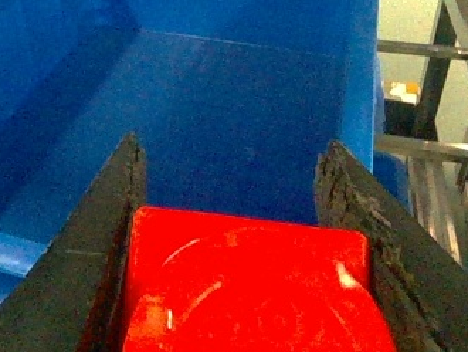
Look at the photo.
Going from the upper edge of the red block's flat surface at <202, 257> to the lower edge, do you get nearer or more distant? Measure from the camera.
nearer
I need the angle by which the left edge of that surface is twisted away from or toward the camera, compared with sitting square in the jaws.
7° away
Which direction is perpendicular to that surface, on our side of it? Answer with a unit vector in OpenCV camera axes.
[-0.06, -0.69, -0.73]
